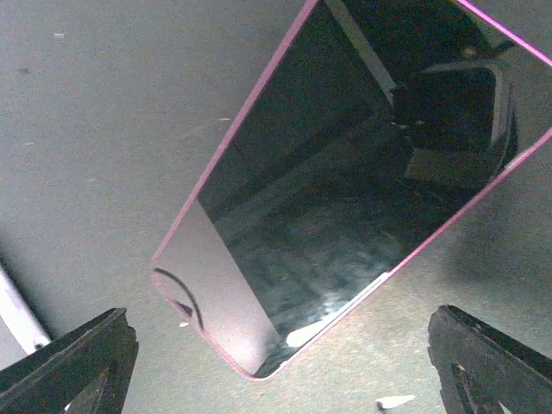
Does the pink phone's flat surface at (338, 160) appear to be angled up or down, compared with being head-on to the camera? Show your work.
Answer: Normal (right, down, forward): [-0.41, 0.26, -0.87]
Result: Down.
